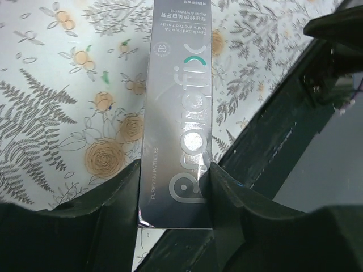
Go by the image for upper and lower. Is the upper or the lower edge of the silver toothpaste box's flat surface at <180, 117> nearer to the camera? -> the lower edge
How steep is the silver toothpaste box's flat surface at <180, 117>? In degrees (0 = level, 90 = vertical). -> 31 degrees
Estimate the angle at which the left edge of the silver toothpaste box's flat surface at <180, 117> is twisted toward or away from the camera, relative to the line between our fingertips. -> 6 degrees toward the camera
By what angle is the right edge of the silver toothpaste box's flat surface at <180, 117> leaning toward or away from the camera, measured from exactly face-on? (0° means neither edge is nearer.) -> 7 degrees away from the camera
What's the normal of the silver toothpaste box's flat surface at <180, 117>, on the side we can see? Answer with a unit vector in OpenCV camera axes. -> [0.12, -0.28, -0.95]
